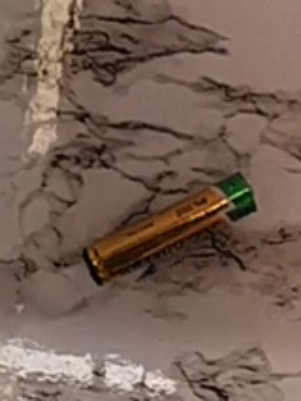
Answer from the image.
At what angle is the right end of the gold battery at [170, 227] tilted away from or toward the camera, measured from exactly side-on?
Away from the camera by 2°
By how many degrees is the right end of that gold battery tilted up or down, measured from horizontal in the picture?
Up by 26°
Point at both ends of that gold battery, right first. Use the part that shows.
[251, 187] and [87, 266]
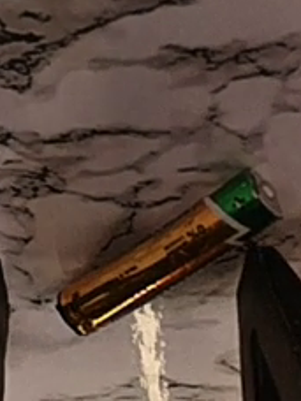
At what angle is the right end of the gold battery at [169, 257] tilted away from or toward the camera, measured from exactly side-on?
Toward the camera by 20°
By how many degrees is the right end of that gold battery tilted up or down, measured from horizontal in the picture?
Up by 33°
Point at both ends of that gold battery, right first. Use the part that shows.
[269, 186] and [65, 321]
